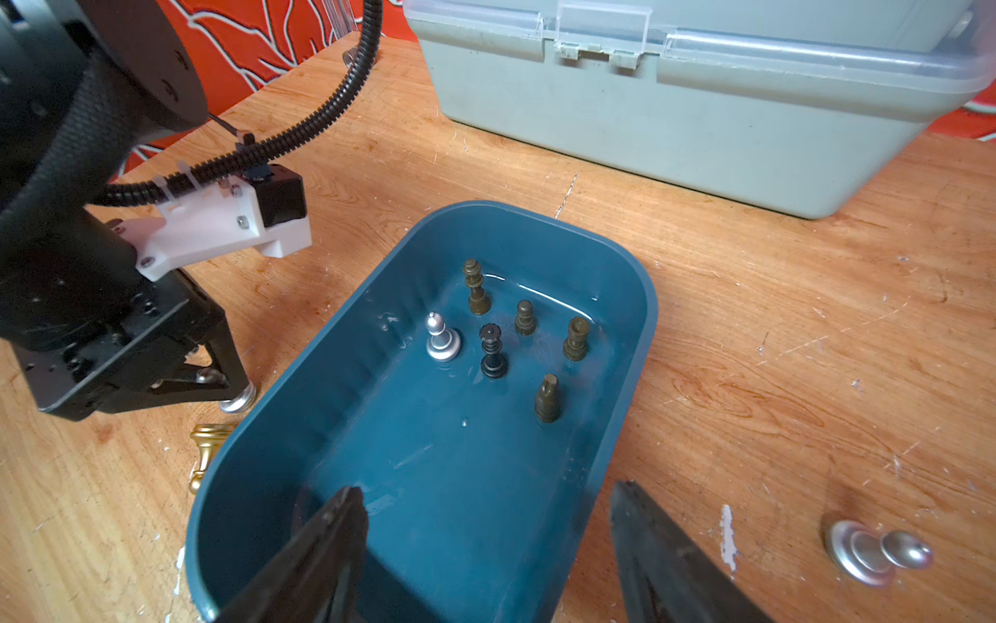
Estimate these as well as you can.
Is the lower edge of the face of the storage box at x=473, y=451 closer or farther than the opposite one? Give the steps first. Normal (right, down, forward): (-0.09, -0.56, -0.83)
Result: Closer
